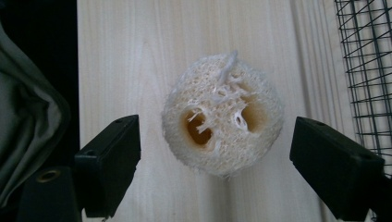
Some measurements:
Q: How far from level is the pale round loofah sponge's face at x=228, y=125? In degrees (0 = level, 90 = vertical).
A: 10 deg
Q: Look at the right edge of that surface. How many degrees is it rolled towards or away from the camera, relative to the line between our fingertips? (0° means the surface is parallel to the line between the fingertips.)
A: towards by 2 deg
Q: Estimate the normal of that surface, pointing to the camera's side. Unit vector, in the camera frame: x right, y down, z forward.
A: (-0.02, 0.05, -1.00)
